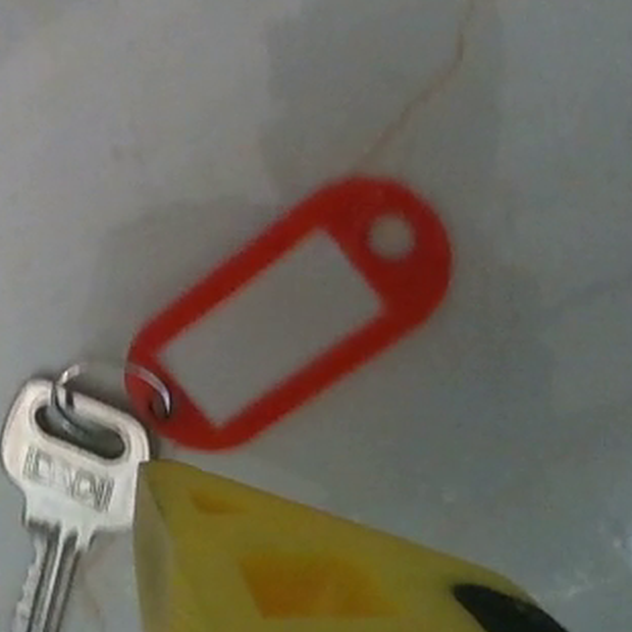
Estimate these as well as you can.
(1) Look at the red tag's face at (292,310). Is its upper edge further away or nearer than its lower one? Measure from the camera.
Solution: Nearer.
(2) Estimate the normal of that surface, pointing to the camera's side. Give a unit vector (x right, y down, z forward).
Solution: x=-0.05, y=0.27, z=-0.96
